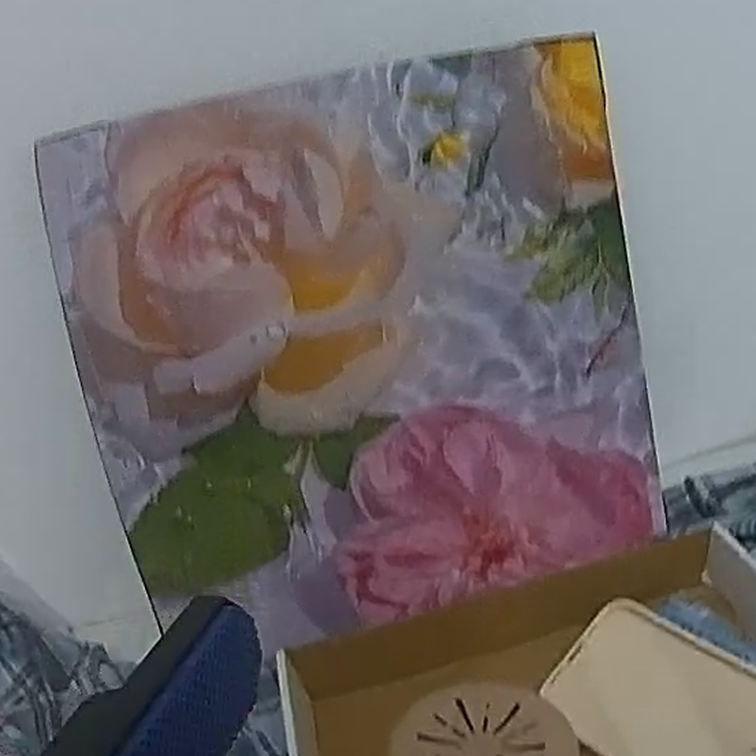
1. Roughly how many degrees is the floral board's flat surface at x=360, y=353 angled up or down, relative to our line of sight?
Down by 9°
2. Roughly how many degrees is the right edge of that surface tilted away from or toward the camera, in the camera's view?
Away by 2°
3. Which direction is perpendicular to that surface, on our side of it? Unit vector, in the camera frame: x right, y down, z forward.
(0.06, 0.19, -0.98)
